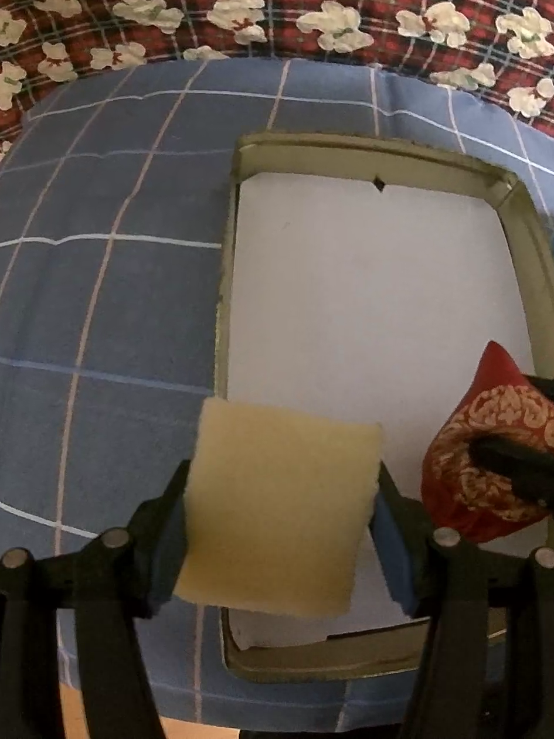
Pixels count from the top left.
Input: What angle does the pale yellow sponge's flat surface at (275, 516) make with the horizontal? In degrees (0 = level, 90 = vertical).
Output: 1°
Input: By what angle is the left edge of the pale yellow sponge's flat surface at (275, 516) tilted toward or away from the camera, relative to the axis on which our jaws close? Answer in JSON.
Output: {"direction": "toward", "degrees": 3}
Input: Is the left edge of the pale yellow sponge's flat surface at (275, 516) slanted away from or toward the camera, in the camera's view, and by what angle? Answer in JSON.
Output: {"direction": "toward", "degrees": 3}
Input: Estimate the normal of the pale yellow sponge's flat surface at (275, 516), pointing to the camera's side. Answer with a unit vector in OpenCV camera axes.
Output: (0.05, -0.26, -0.96)
